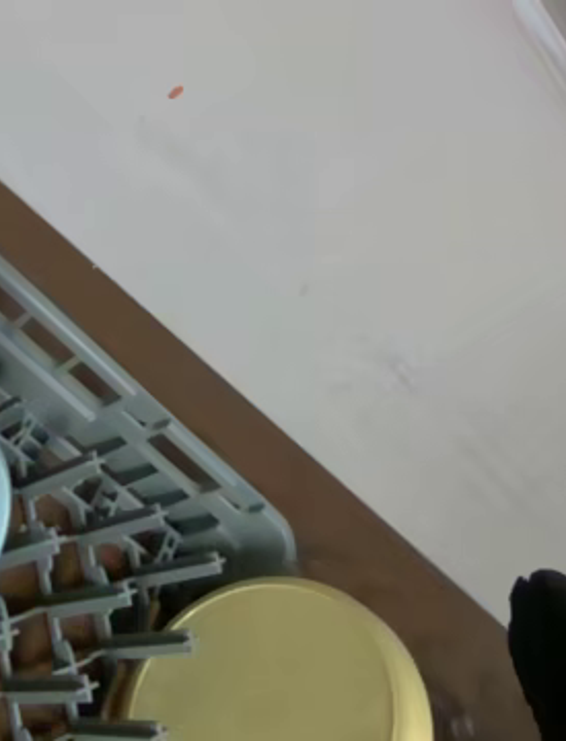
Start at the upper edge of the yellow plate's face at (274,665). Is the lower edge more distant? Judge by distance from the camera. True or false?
false
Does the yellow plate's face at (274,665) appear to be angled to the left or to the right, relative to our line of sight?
left
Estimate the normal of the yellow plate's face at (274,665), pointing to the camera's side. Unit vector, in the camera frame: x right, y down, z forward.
[-0.27, -0.74, -0.61]
